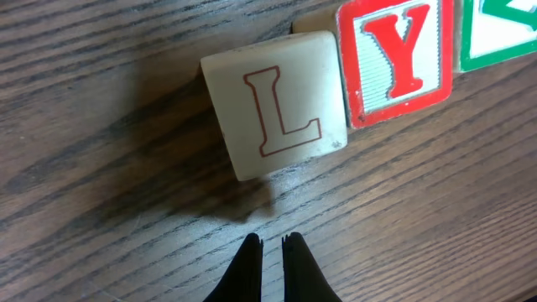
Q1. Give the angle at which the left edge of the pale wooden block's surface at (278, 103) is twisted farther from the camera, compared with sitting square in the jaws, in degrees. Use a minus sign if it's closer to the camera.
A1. -13

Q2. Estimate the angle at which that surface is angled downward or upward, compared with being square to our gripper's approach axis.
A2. 5° up

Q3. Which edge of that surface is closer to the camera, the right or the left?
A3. Left

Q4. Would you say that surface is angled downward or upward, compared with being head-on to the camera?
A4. Down

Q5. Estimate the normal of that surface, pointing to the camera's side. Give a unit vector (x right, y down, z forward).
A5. (0.22, 0.34, -0.91)

